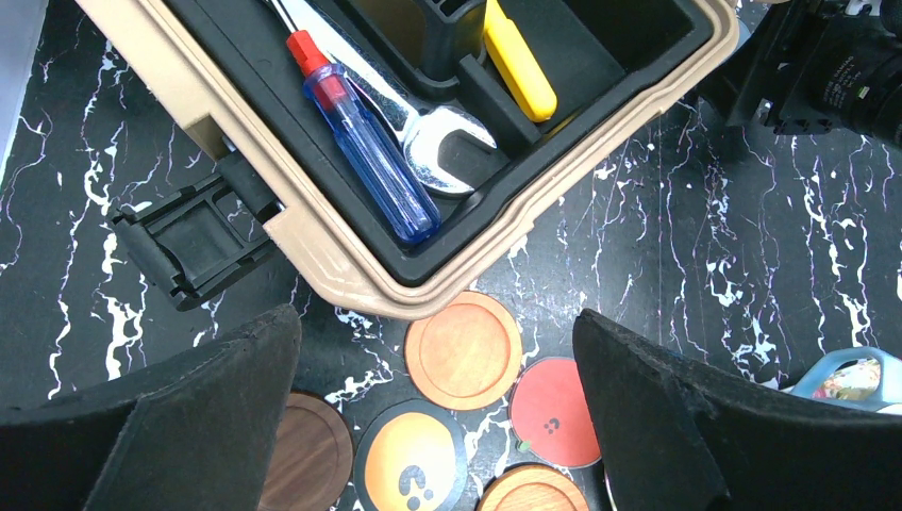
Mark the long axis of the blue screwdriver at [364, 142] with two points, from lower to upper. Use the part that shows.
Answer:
[427, 237] and [292, 33]
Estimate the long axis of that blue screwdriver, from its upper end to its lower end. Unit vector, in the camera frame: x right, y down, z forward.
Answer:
x=0.55, y=0.83, z=-0.08
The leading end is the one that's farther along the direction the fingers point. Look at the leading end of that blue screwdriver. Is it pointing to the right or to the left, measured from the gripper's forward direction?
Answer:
Left
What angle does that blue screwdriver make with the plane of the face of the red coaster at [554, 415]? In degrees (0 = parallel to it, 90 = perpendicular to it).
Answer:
1 degree
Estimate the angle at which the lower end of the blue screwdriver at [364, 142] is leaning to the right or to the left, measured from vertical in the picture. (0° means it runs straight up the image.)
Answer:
33 degrees right
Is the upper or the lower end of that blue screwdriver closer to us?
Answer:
Lower
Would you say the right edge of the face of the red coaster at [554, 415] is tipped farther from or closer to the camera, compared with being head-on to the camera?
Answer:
Farther
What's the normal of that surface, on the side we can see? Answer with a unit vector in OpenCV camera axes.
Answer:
x=0.16, y=-0.18, z=-0.97
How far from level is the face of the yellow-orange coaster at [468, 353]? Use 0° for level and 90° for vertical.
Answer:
1 degree
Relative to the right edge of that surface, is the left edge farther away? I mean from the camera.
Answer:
Nope
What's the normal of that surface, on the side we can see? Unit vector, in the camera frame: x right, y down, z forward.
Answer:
x=0.17, y=-0.18, z=-0.97
